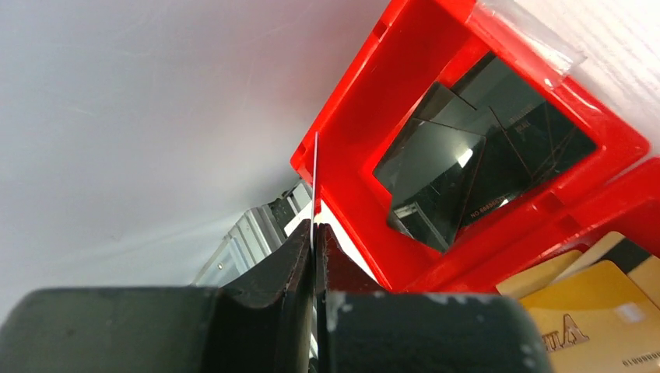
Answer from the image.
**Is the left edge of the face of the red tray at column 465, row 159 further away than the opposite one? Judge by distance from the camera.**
Yes.

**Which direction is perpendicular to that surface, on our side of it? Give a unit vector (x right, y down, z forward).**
(-0.68, 0.11, -0.73)

